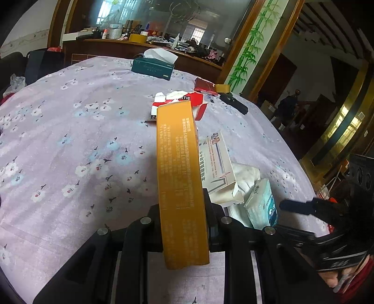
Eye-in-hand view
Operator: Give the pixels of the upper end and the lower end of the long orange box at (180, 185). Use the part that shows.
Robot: (173, 102) and (188, 268)
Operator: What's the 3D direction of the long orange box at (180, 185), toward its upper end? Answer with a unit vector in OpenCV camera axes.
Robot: x=-0.10, y=-0.91, z=0.40
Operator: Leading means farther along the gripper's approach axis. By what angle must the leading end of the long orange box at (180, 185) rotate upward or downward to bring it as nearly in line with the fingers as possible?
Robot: Turn it downward by 53 deg
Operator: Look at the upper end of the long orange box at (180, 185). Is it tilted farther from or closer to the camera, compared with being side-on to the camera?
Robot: Farther from the camera
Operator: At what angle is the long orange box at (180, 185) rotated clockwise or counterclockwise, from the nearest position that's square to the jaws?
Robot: Counterclockwise by 7 deg
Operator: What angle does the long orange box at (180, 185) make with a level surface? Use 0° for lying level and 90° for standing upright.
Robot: 19 deg
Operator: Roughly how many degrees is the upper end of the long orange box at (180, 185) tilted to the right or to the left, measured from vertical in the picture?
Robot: To the left by 5 deg
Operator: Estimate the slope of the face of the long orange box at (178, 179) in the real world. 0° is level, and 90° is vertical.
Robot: 35 deg
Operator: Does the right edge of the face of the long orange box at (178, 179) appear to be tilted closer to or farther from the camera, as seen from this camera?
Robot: Closer to the camera
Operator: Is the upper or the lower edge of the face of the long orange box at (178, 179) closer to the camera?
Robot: The lower edge
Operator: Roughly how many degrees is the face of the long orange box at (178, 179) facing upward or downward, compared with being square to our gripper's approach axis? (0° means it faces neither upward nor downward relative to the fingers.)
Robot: Upward by 36 deg
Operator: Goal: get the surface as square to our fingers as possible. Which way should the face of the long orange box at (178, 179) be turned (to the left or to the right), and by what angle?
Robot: Turn it to the right by 9 deg
